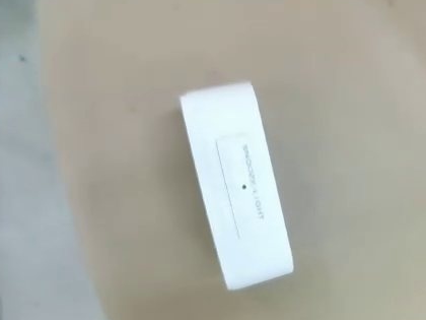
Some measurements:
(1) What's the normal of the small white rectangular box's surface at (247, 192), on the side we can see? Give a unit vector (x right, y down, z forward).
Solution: [-0.05, -0.05, -1.00]
